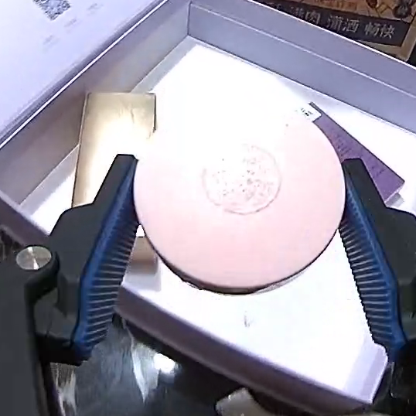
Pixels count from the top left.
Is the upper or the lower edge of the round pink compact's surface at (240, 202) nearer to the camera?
lower
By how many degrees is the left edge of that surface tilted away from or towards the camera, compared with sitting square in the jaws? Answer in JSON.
{"direction": "away", "degrees": 1}
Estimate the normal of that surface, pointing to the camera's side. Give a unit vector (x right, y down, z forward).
(-0.05, -0.30, -0.95)
